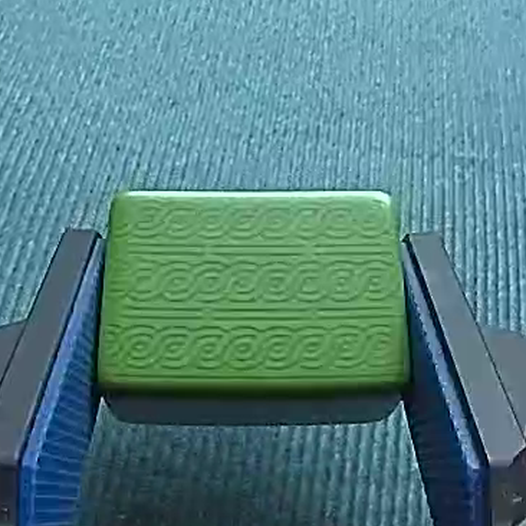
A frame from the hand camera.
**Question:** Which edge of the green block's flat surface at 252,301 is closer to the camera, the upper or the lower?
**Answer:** Lower

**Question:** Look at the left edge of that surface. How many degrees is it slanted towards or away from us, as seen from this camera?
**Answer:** 1° towards

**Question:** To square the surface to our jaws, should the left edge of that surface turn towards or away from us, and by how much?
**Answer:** 0°

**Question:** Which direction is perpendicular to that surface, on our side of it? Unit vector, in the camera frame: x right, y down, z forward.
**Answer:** [0.03, -0.39, -0.92]

